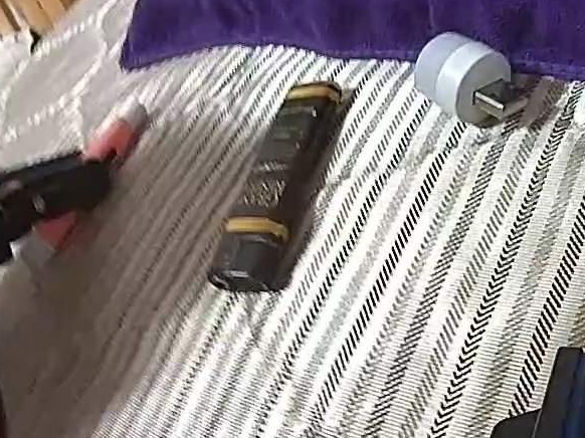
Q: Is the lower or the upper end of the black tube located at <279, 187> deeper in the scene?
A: The upper end.
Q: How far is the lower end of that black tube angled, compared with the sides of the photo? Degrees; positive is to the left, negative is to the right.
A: 20
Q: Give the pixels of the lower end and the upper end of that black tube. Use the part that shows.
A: <243, 299> and <323, 77>
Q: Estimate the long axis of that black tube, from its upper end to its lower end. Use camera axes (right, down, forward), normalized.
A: (-0.28, 0.81, -0.51)
